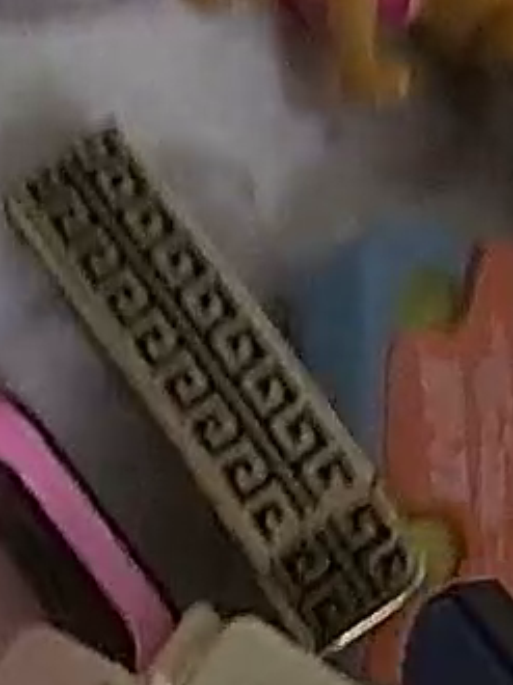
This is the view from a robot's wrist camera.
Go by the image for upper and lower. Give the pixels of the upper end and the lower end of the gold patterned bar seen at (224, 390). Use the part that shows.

(60, 153) and (380, 631)

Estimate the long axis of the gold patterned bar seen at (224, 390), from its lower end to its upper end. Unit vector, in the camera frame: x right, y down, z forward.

(-0.56, -0.80, 0.21)

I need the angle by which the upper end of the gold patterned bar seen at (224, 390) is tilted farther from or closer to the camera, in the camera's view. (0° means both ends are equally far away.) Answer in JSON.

{"direction": "farther", "degrees": 12}

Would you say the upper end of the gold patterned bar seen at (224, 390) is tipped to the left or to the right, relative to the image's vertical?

left

